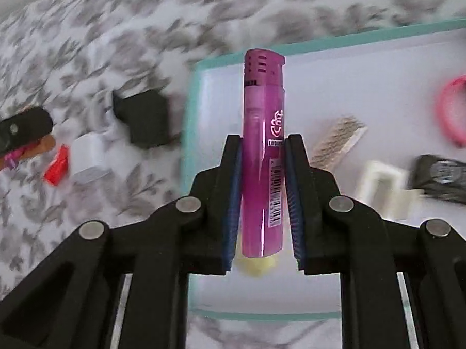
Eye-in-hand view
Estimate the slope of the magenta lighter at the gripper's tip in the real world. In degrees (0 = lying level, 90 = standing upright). 23 degrees
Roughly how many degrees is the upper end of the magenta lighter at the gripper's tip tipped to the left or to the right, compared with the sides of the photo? 1 degree right
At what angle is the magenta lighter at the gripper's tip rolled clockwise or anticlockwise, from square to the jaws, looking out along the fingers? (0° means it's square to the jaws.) 1 degree clockwise
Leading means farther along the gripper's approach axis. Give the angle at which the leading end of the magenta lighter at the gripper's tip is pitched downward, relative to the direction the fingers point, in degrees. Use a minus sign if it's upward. -65
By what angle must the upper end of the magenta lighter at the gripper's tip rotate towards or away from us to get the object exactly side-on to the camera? Turn it 8 degrees away from us
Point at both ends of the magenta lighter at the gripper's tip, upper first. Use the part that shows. [266, 49] and [261, 257]
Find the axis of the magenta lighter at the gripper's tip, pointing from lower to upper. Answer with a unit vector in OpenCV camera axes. [0.02, -0.98, -0.19]
